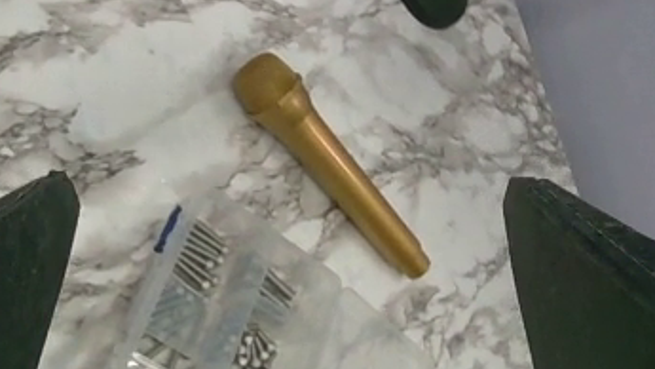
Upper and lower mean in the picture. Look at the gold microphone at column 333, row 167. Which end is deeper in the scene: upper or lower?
lower
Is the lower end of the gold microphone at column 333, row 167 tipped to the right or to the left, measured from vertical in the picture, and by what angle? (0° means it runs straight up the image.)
right by 40 degrees
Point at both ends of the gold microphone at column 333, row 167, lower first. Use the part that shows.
column 422, row 274 and column 247, row 63
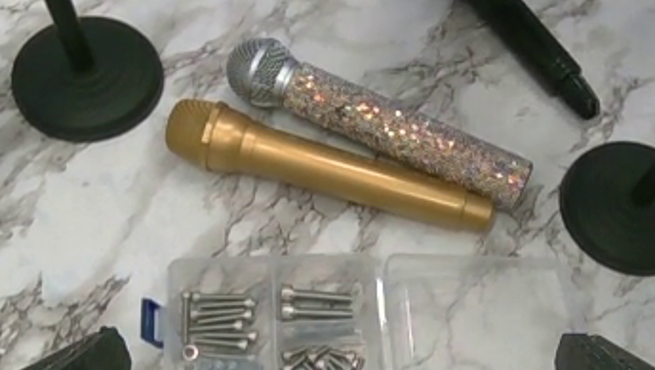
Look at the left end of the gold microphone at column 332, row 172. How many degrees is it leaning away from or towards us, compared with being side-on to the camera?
away by 2 degrees
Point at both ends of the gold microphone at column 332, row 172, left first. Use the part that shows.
column 167, row 124 and column 492, row 218
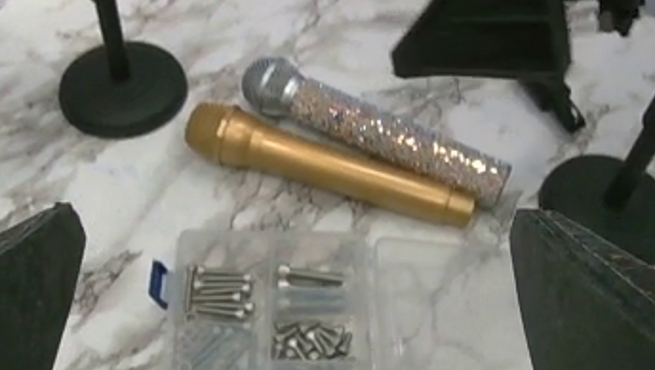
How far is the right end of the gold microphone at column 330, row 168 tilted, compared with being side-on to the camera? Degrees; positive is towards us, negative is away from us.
4
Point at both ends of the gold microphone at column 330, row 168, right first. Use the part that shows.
column 473, row 213 and column 187, row 123
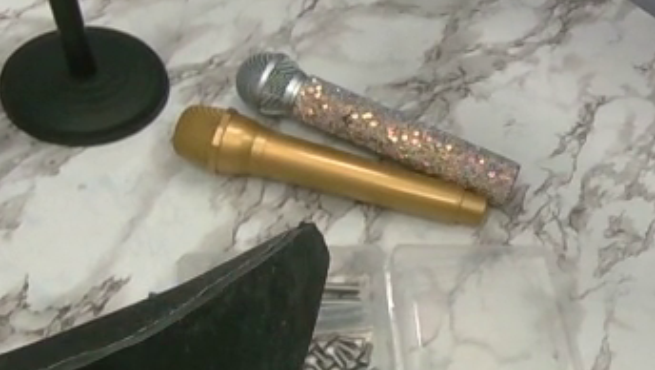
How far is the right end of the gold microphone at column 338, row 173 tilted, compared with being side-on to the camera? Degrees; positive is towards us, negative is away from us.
0
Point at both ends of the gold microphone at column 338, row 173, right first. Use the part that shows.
column 485, row 213 and column 175, row 128
